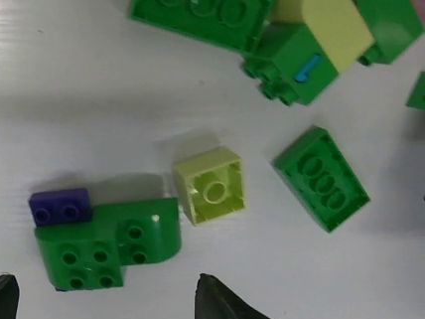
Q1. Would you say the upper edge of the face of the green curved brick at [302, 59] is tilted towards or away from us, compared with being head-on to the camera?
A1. Towards us

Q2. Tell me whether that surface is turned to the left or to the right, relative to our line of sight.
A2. To the right

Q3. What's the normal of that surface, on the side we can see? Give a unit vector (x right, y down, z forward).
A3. (0.36, 0.32, -0.87)

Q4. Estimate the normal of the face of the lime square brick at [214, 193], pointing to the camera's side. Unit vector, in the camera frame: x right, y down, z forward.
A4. (0.40, 0.25, -0.88)

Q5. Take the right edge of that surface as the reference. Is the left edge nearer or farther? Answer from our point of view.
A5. Nearer

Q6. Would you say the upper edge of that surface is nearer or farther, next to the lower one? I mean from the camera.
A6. Nearer

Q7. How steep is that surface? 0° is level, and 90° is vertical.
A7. 4 degrees

